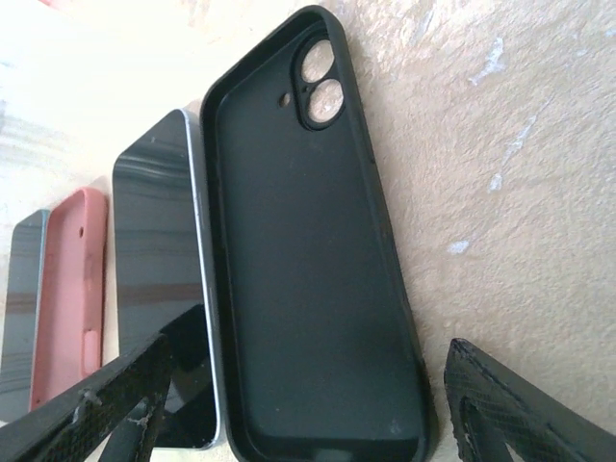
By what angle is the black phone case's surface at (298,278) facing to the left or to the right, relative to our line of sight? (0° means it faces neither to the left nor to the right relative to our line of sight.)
to the left by 38 deg

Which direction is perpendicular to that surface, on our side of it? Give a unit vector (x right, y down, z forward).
[-0.60, -0.14, -0.79]

